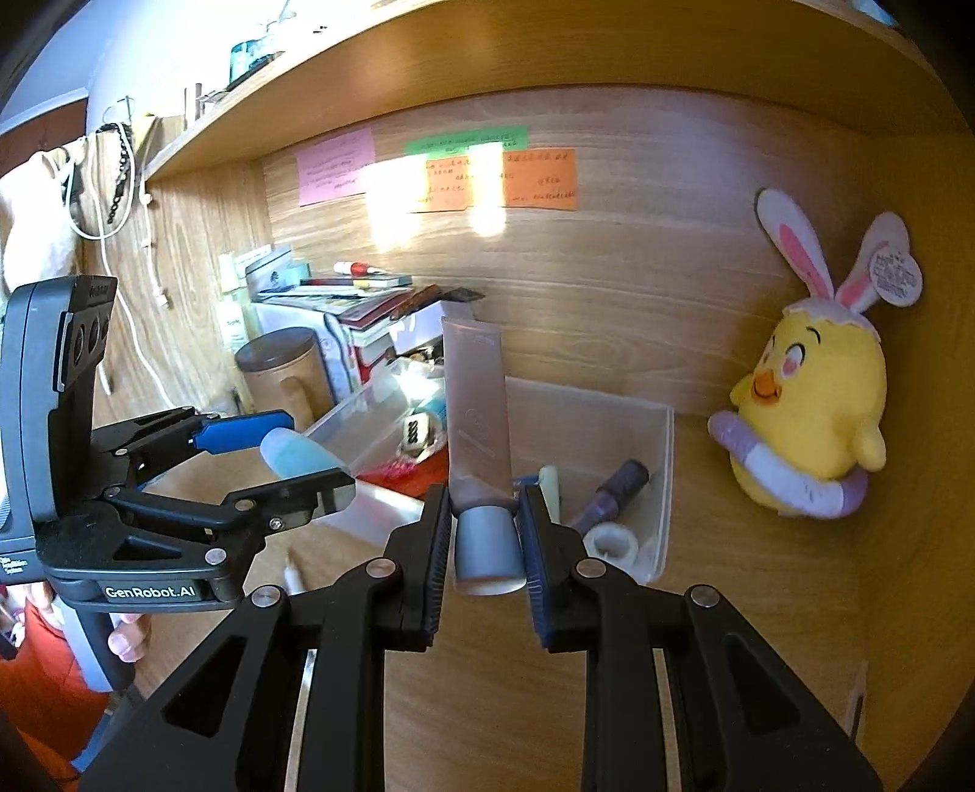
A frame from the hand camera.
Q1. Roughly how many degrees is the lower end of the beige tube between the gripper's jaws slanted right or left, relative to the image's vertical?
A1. 5 degrees right

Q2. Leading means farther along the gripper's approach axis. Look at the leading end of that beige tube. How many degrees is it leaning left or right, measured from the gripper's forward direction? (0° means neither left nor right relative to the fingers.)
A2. 4 degrees left

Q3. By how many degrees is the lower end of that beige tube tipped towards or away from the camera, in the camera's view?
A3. 43 degrees towards

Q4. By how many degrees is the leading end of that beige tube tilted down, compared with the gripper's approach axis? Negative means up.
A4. -31

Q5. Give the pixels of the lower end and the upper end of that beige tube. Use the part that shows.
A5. (492,594) and (469,315)

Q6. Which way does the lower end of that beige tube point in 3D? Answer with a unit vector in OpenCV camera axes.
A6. (0.08, 0.70, -0.71)

